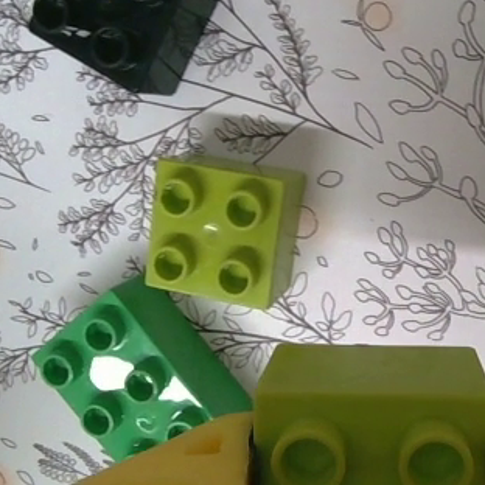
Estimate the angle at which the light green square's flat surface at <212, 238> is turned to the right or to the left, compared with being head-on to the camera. Left by 23 degrees
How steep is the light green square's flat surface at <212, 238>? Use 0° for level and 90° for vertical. 0 degrees
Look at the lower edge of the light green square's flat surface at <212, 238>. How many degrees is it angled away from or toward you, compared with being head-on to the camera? Away by 12 degrees
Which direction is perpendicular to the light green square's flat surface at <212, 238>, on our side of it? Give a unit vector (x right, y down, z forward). [-0.33, 0.19, -0.92]
